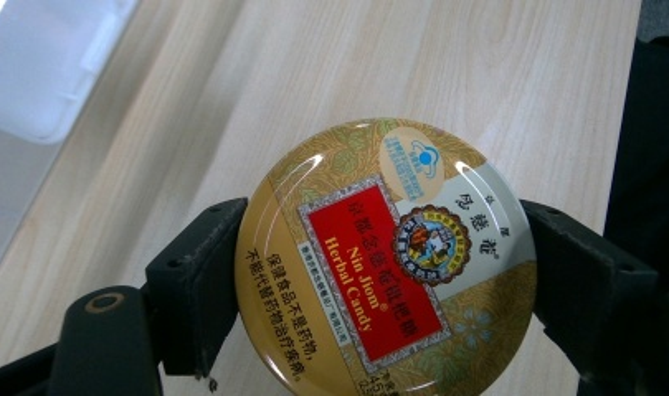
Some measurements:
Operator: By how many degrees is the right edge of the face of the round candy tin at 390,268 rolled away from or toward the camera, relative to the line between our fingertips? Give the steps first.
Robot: Normal (right, down, forward): [-0.02, -0.10, -0.99]
Line between the fingertips: [1.00, 0.00, -0.03]
Result: 1 degree away from the camera.
